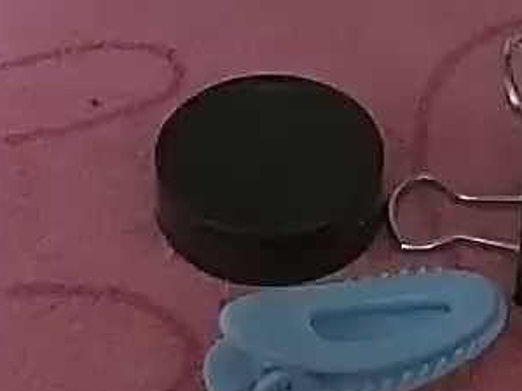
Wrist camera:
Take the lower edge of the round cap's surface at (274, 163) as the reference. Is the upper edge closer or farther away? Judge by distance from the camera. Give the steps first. Normal (right, down, forward): x=-0.03, y=-0.70, z=-0.72
Result: Farther away
